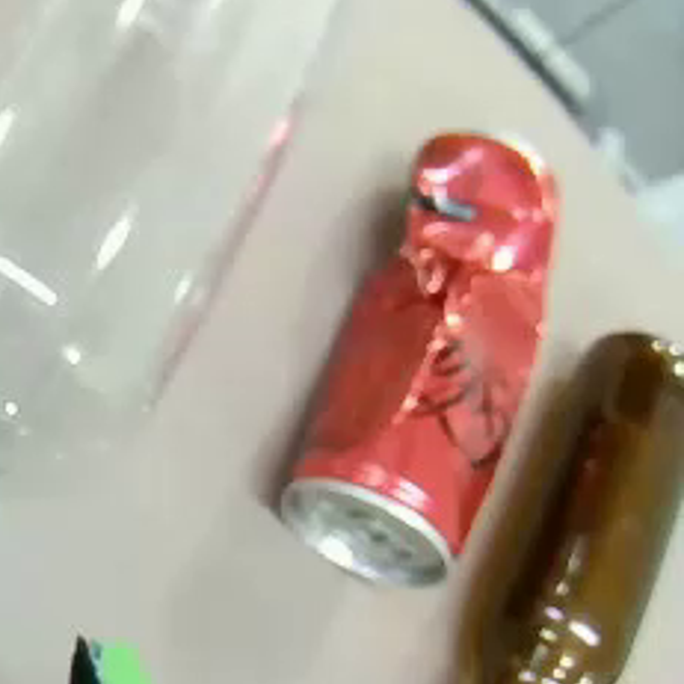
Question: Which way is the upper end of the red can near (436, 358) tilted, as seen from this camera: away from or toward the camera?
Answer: away from the camera

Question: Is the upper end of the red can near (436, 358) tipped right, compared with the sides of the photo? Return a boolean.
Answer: true

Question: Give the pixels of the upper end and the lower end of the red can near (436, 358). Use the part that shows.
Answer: (494, 136) and (358, 575)

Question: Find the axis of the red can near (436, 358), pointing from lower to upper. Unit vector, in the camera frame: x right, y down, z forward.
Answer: x=0.32, y=-0.83, z=0.45

